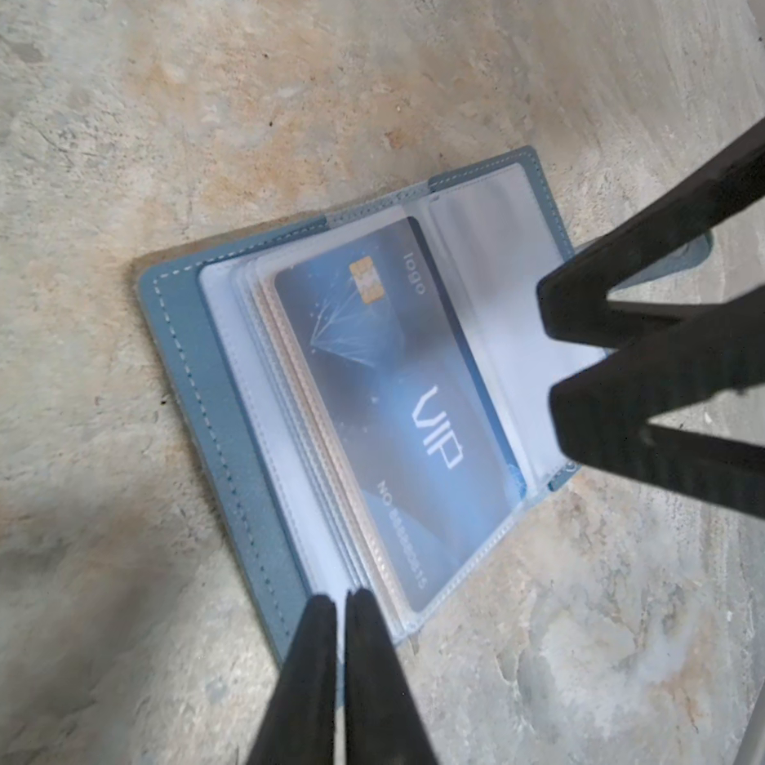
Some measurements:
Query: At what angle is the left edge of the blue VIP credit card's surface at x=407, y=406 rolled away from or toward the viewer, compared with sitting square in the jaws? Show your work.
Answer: Normal (right, down, forward): x=0.61, y=-0.11, z=-0.79
Line between the fingertips: x=1.00, y=-0.01, z=0.09
Result: 32° toward the viewer
